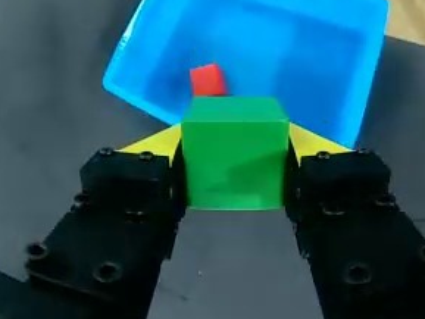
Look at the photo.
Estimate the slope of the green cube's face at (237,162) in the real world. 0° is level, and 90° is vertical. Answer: 27°
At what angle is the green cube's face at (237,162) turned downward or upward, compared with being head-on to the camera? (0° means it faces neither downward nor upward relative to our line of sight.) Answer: 26° downward
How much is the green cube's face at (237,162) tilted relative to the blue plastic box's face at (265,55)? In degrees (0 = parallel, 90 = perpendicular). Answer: 27°
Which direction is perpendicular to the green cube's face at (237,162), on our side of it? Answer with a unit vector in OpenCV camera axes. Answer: [-0.06, 0.43, -0.90]
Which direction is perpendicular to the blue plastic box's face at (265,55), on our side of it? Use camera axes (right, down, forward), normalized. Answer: [-0.26, 0.03, -0.96]
